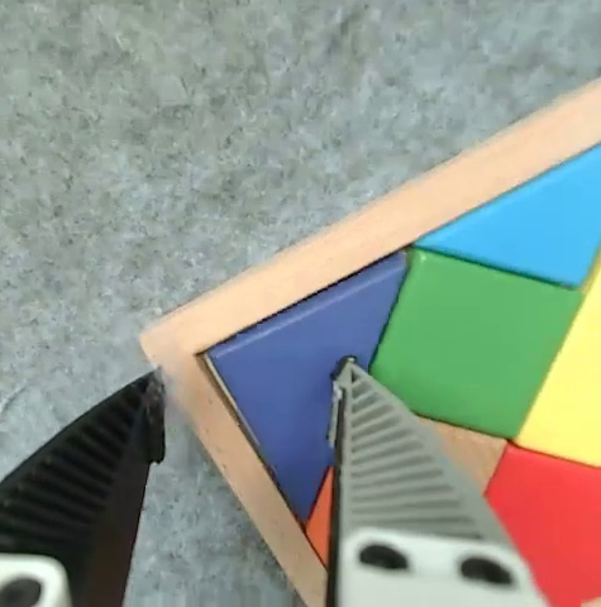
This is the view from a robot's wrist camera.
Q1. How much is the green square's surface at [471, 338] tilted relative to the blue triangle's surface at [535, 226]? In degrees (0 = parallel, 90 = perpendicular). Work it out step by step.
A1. Normal (right, down, forward): (0.08, 0.27, -0.96)
Other normal: (0.09, 0.27, -0.96)
Result: 0 deg

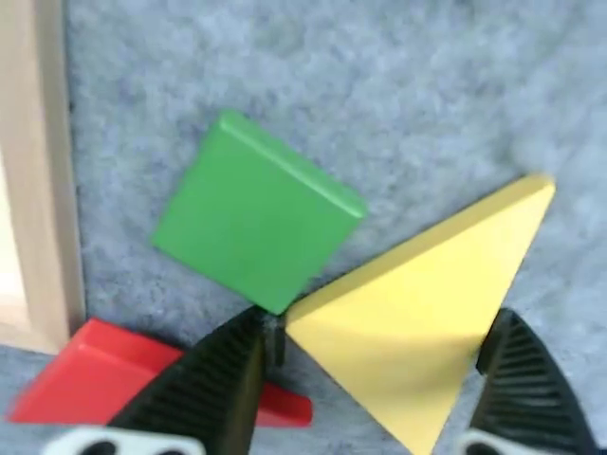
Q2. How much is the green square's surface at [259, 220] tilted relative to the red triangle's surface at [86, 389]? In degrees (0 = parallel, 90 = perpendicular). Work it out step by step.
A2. Normal (right, down, forward): (-0.10, 0.52, -0.85)
Other normal: (-0.01, 0.56, -0.83)
Result: 6 deg

